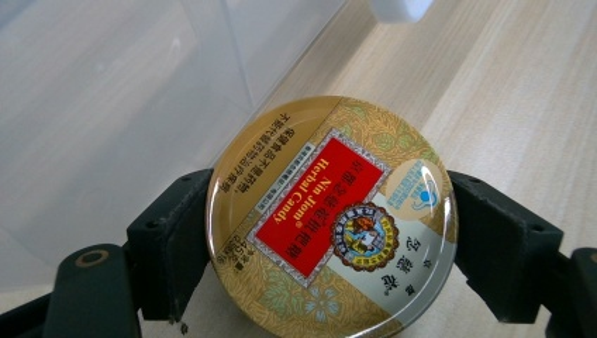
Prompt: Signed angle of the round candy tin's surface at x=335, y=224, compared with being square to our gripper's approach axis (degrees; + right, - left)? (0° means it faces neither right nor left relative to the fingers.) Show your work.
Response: Normal (right, down, forward): x=-0.02, y=-0.20, z=-0.98
Fingers: x=0.00, y=-0.30, z=0.95
Result: -1

